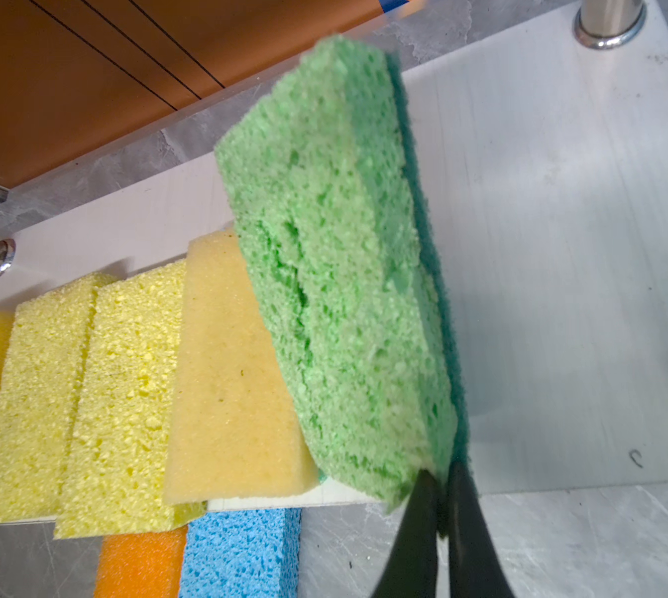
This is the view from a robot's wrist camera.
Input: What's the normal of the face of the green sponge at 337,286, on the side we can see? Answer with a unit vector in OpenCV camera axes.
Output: (-0.78, 0.29, -0.56)
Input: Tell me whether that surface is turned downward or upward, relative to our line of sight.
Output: Down
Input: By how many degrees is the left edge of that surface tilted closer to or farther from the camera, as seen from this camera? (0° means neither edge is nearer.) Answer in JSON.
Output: {"direction": "farther", "degrees": 53}
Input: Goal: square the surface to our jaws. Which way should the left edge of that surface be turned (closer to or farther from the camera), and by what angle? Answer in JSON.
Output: {"turn": "closer", "degrees": 35}
